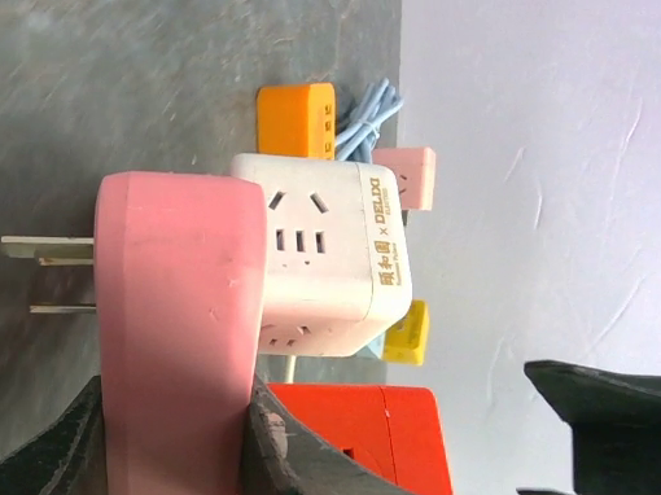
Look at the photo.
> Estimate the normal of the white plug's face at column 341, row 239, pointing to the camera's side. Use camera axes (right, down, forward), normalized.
(0.24, -0.51, -0.83)
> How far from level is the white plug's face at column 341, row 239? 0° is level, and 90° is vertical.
65 deg
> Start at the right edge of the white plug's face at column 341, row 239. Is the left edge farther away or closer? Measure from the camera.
closer
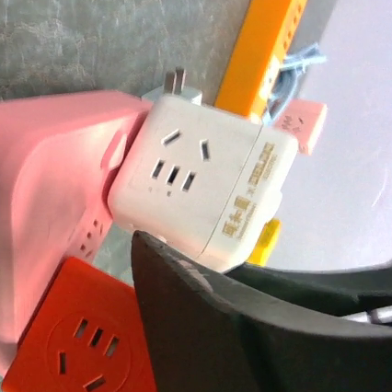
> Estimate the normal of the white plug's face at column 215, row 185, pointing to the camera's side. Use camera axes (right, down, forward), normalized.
(0.10, -0.23, -0.97)
